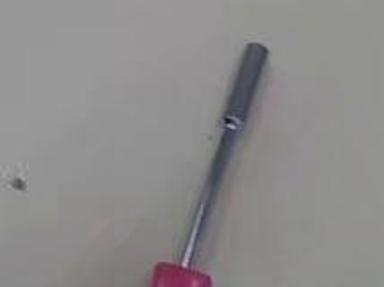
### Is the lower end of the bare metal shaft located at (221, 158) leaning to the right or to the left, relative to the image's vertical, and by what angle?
to the left by 18 deg

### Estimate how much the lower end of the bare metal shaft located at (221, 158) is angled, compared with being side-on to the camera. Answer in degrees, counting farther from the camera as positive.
-27

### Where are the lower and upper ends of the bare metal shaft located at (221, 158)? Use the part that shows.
(186, 267) and (258, 44)

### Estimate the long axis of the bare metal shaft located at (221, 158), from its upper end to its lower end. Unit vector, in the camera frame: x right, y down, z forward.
[-0.30, 0.85, -0.44]

